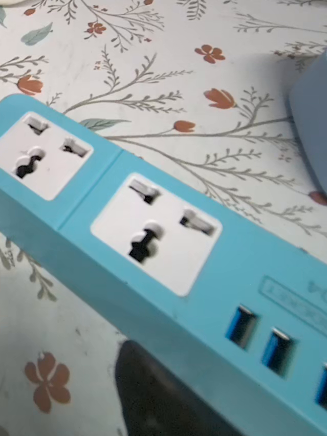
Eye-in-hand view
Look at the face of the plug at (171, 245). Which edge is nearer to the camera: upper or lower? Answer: lower
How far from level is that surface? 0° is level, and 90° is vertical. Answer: 1 degree
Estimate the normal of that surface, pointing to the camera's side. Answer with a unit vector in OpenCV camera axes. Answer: x=0.37, y=-0.50, z=-0.78
